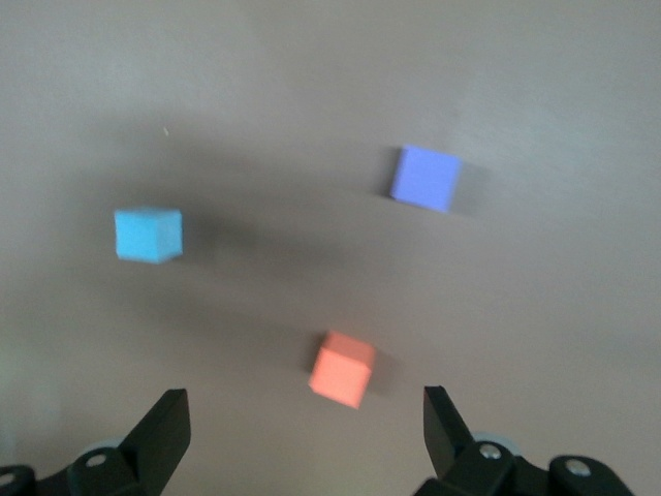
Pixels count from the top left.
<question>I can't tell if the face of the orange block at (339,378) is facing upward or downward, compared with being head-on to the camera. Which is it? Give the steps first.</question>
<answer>Normal (right, down, forward): [-0.17, 0.19, -0.97]
Result: Down</answer>
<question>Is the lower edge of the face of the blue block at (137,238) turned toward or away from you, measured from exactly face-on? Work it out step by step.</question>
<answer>Normal (right, down, forward): [-0.13, 0.26, -0.96]
Result: Away</answer>
